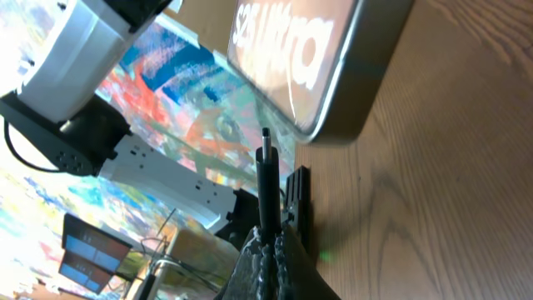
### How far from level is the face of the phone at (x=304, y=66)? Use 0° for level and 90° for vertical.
24°.

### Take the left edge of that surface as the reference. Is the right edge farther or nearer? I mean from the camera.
Nearer.

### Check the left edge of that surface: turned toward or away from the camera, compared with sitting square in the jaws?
Away.

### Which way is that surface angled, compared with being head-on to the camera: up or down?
Up.

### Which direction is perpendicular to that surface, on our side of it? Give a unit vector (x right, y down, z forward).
x=-0.92, y=-0.11, z=-0.37

